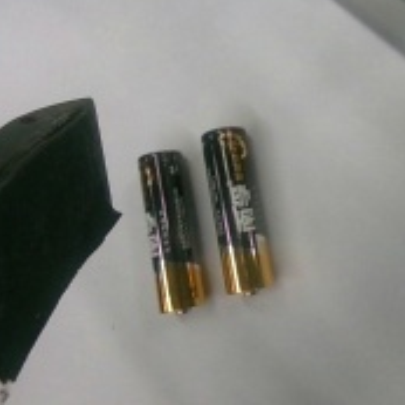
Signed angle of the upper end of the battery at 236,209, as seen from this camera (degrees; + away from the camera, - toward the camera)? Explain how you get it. Ends: upper 221,127; lower 251,293
Axis, lower to upper (right, down, forward): x=-0.18, y=-0.98, z=0.10
Result: 4
